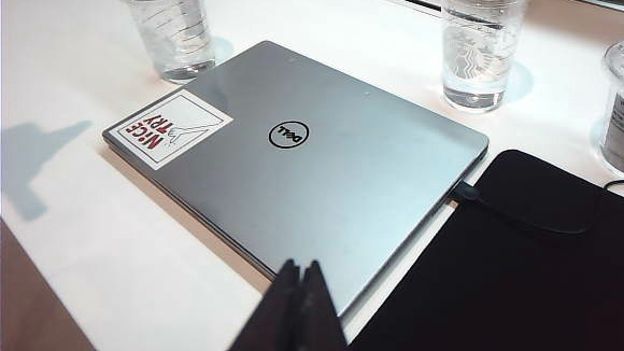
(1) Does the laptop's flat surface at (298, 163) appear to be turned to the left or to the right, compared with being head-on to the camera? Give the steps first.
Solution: Normal (right, down, forward): [-0.11, -0.69, -0.72]
Result: left
